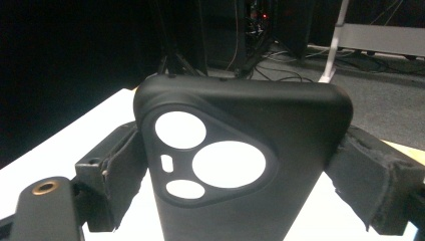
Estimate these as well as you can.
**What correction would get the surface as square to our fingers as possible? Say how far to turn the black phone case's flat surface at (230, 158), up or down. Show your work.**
Normal (right, down, forward): [0.00, 0.51, -0.86]
Fingers: [-0.01, -0.30, 0.95]
Result: Turn it 13 degrees up

